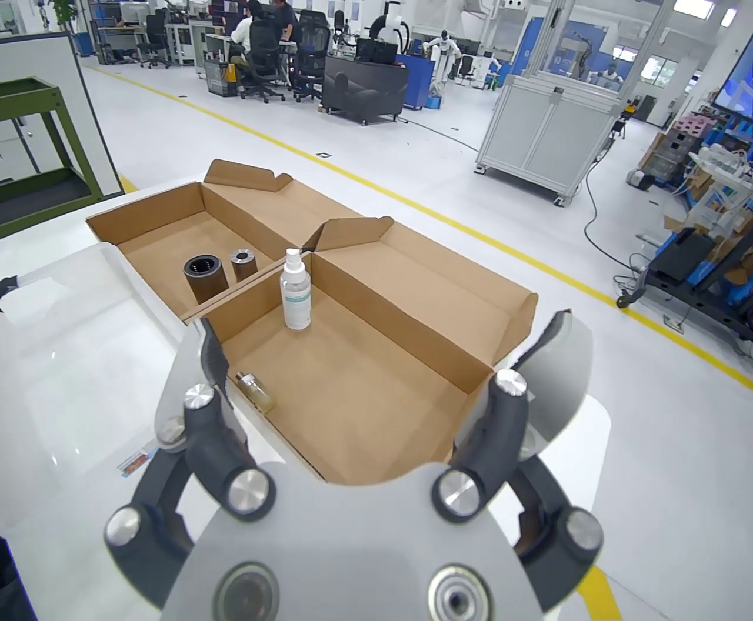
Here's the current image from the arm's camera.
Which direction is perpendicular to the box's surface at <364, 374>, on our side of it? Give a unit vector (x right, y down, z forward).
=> [0.14, -0.64, -0.76]
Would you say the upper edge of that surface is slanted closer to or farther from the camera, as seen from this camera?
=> farther
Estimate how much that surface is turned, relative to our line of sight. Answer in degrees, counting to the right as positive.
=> 7
